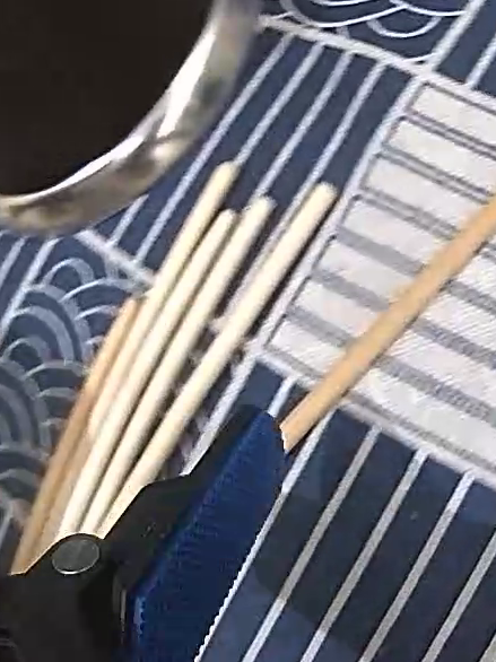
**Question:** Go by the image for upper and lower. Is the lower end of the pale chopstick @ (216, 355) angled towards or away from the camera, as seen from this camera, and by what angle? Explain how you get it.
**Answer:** Ends: lower (113, 527); upper (331, 186)
Axis, upper to lower (right, down, forward): (-0.56, 0.83, 0.06)
Result: 7 degrees away

